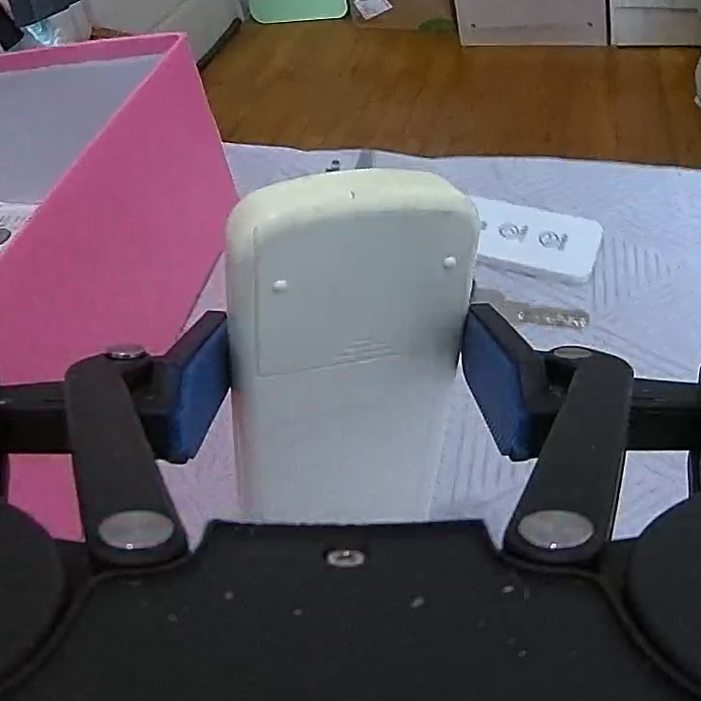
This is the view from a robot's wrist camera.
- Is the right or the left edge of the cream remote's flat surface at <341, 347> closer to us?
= The left edge
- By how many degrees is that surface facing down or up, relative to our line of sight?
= 36 deg down
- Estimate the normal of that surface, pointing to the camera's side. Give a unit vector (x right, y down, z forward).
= x=0.23, y=0.58, z=-0.78
